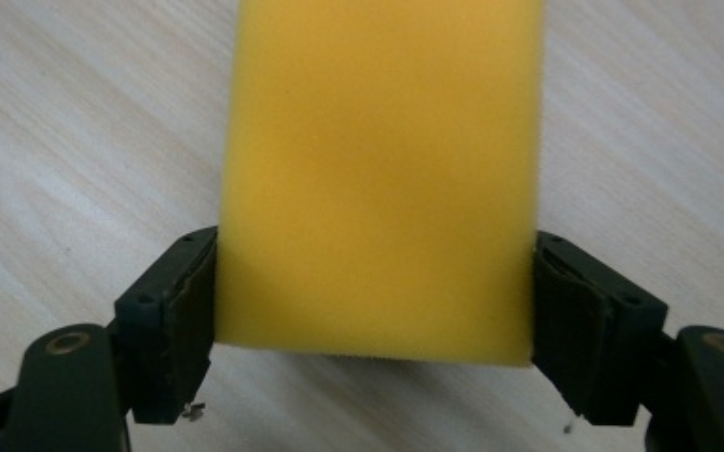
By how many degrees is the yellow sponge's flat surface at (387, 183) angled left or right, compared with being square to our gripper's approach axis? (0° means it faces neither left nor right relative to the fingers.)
3° left.
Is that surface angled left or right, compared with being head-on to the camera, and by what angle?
5° right.
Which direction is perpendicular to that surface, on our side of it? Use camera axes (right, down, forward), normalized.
x=0.02, y=-0.05, z=-1.00
